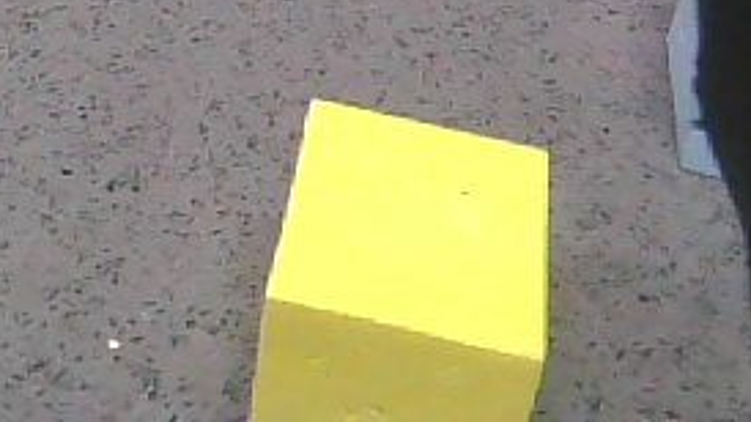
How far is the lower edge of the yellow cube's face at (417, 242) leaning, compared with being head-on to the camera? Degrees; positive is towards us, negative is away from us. 41
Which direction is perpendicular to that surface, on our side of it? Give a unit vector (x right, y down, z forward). x=0.14, y=-0.66, z=-0.74
